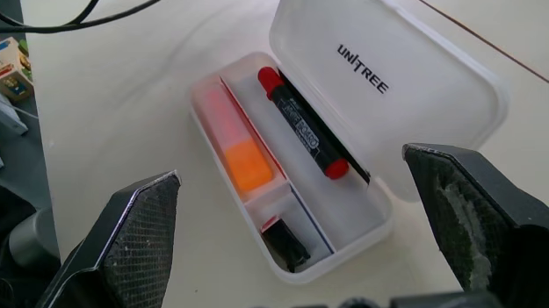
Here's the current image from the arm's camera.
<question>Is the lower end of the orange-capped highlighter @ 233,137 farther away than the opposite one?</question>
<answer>no</answer>
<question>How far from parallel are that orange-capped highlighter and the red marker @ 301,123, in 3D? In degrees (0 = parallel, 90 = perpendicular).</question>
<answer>3°</answer>
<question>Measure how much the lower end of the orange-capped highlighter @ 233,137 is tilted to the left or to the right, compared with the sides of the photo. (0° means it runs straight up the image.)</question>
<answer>27° to the right</answer>
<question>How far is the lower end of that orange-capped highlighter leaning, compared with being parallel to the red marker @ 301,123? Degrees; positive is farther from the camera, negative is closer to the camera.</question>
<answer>-2</answer>
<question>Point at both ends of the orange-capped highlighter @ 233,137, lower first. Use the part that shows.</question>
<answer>259,186 and 207,86</answer>
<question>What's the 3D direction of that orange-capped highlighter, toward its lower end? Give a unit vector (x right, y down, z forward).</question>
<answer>x=0.42, y=0.71, z=-0.56</answer>
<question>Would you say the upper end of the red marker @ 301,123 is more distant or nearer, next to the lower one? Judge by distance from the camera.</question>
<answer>more distant</answer>
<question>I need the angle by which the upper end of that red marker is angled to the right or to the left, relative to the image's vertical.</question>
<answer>36° to the left</answer>
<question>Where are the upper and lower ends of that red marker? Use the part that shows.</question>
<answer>261,69 and 341,177</answer>
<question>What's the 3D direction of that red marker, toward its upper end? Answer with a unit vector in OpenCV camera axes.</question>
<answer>x=-0.45, y=-0.72, z=0.53</answer>
